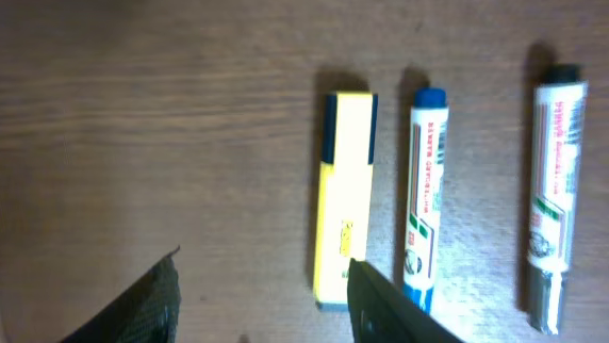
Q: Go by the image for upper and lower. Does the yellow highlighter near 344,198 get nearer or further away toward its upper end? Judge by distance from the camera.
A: nearer
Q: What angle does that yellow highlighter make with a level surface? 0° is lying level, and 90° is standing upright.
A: 2°
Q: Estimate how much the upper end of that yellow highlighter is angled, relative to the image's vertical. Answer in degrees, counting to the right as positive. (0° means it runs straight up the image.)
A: 6
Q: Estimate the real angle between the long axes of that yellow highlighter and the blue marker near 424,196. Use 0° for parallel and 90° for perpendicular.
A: 5°
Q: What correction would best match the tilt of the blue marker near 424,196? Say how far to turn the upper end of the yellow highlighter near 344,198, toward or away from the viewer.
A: 0°
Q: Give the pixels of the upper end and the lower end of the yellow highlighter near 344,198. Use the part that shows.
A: 354,92 and 333,310
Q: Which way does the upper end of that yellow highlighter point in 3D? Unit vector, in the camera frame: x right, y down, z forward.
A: x=0.06, y=-0.94, z=-0.32
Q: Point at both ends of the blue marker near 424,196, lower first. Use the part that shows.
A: 416,310 and 430,87
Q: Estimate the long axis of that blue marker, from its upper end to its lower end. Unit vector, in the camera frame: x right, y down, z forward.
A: x=0.02, y=0.95, z=0.31
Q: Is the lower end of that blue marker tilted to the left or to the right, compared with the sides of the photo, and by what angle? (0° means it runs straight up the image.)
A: 4° to the left
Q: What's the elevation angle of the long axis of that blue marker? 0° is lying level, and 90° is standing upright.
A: 0°
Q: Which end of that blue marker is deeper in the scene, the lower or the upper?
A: the lower end
